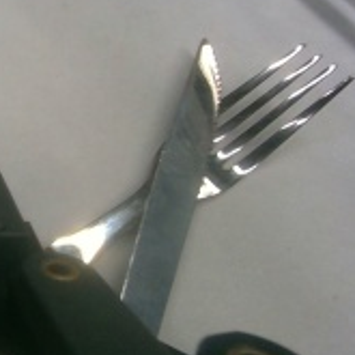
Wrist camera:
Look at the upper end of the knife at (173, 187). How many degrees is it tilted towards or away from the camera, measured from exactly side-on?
away from the camera by 34°
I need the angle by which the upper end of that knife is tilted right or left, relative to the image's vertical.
right by 16°
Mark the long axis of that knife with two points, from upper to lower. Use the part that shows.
(215, 42) and (133, 325)
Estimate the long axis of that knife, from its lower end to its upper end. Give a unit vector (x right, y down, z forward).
(0.21, -0.82, 0.54)
